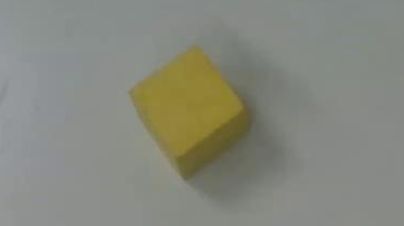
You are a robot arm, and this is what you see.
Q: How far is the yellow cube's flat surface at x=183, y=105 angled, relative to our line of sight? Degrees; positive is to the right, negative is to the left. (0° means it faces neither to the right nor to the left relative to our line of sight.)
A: -4
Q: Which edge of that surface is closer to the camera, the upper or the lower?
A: lower
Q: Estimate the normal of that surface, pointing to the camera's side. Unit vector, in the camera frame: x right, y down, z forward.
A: [-0.04, -0.28, -0.96]
